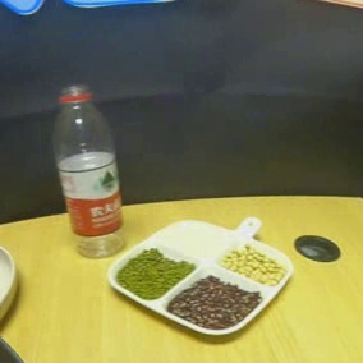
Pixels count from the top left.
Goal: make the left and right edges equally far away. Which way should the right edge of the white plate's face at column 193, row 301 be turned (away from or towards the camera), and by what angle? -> Turn it 2 deg away from the camera.
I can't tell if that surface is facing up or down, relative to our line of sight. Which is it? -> Up.
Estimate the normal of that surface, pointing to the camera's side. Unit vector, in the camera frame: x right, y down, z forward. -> (-0.06, -0.91, -0.42)
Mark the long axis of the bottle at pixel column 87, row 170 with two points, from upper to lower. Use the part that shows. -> column 73, row 85 and column 102, row 257
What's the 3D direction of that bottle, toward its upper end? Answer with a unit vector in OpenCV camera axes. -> (-0.04, -0.97, -0.23)
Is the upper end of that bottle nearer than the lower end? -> Yep.
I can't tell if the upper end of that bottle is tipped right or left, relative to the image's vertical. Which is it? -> Left.
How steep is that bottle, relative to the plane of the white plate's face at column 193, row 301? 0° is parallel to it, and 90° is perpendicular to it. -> 78 deg.
